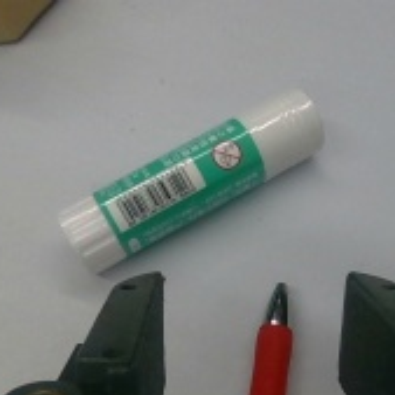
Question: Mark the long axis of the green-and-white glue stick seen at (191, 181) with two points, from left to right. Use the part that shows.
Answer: (71, 247) and (317, 112)

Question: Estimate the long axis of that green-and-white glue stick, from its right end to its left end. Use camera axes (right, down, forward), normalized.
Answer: x=-0.86, y=0.47, z=-0.18

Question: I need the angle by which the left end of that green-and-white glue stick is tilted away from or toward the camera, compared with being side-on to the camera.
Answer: toward the camera by 12°

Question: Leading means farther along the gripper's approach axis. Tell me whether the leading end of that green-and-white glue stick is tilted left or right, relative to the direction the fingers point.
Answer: right

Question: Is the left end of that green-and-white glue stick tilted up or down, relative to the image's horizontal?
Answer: down

